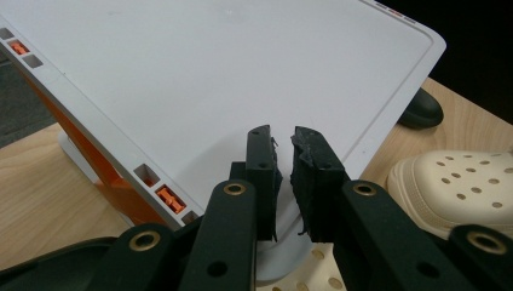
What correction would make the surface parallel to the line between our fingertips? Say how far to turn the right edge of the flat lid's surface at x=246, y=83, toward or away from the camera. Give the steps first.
Normal (right, down, forward): [0.17, -0.57, -0.81]
Line between the fingertips: [1.00, 0.00, 0.00]
Result: turn it toward the camera by 10°
